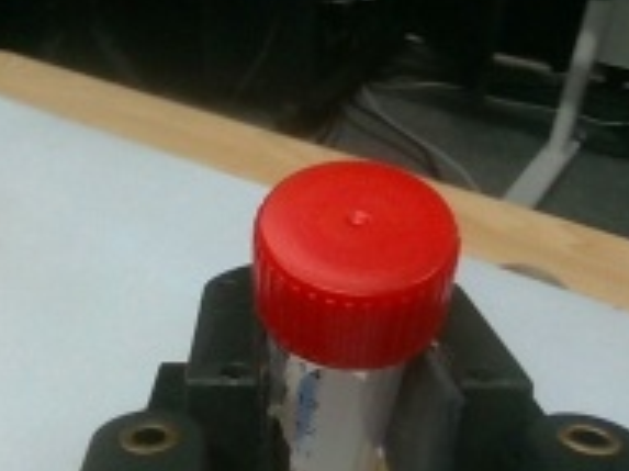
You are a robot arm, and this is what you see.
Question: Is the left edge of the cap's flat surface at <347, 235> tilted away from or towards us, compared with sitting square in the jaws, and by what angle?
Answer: 6° away

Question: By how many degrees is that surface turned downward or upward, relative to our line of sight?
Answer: 41° up

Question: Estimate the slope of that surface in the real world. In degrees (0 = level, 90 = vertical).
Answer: 14°

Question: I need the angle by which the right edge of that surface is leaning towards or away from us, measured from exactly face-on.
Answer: 0°

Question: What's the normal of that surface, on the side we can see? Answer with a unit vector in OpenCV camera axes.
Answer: (-0.03, -0.65, -0.76)

